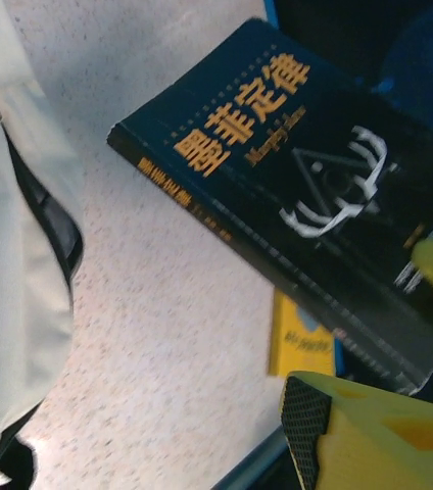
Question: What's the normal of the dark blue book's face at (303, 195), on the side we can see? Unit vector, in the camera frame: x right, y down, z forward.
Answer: x=0.32, y=-0.37, z=-0.87

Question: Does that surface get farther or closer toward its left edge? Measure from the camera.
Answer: Closer.

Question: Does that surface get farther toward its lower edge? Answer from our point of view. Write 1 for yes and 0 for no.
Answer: 0

